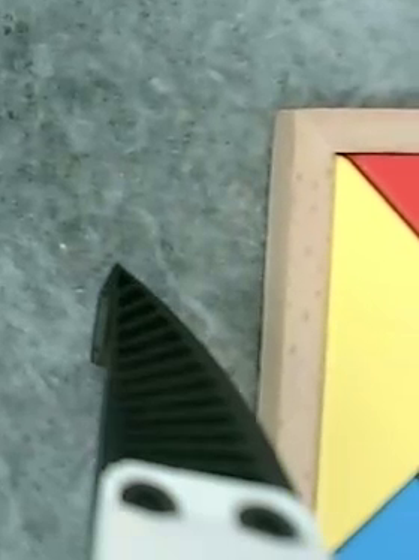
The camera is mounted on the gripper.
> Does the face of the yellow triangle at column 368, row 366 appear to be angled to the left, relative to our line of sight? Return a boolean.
False
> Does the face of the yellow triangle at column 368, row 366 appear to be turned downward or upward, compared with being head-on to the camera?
Down
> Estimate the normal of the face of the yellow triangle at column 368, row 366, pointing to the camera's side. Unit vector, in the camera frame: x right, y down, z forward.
x=0.38, y=0.20, z=-0.90
